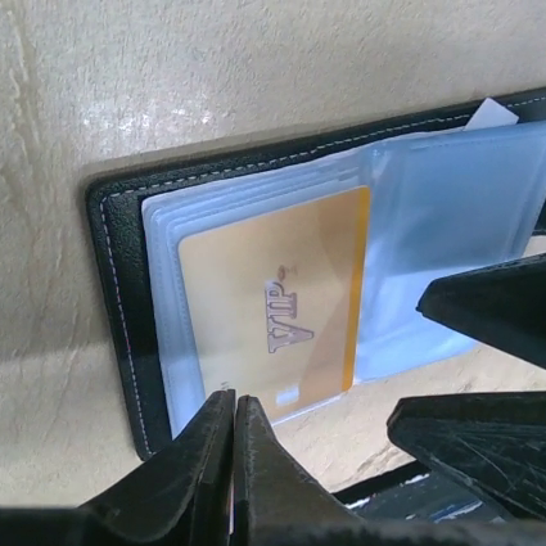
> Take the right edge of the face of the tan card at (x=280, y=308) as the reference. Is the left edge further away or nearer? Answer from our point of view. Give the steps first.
Normal (right, down, forward): x=0.47, y=0.52, z=-0.71
Result: nearer
